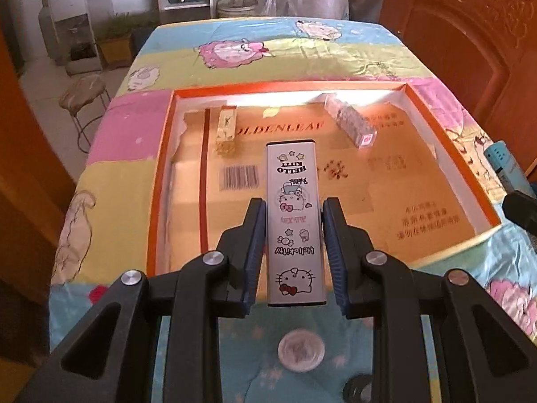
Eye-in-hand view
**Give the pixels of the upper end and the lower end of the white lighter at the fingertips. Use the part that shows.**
x=290, y=140 and x=301, y=306

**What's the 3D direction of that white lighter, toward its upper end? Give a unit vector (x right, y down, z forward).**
(-0.02, -0.93, 0.36)

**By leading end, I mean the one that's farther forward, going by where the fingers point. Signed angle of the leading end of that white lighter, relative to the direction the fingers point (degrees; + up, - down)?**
40

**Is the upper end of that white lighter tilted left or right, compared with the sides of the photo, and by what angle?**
4° left

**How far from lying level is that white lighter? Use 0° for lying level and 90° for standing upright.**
11°

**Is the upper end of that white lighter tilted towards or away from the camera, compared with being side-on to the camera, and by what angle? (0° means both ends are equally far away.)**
18° away from the camera

